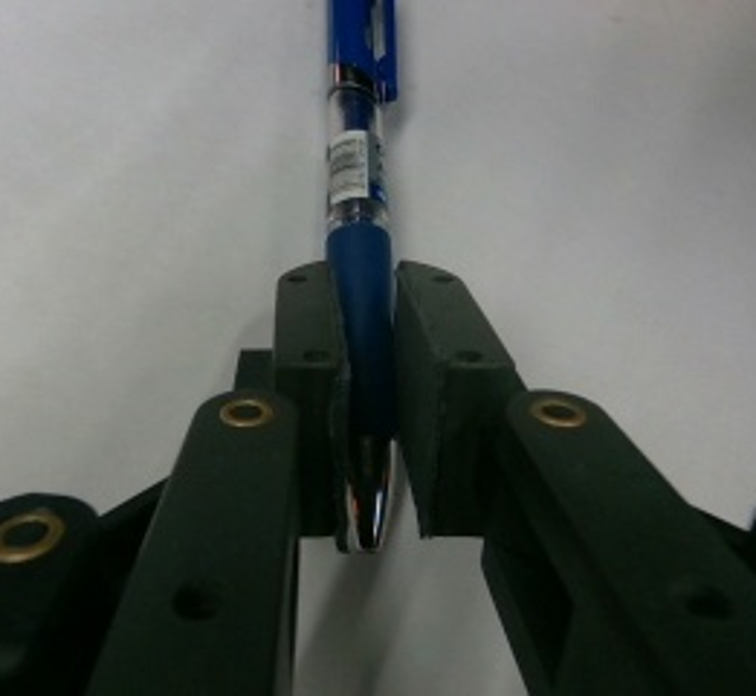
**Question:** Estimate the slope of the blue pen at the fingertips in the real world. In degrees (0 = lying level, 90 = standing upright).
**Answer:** 1°

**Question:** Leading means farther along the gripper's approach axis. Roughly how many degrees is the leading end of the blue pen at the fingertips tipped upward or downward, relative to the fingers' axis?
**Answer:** 44° up

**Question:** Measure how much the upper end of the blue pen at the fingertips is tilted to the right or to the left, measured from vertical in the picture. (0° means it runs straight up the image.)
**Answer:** 2° left

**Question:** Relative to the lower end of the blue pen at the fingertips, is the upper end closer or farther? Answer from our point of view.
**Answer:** Farther

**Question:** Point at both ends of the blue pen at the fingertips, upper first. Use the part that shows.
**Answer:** (353,0) and (373,549)

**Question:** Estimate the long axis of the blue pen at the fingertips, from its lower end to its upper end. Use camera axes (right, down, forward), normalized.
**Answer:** [-0.04, -0.89, 0.46]

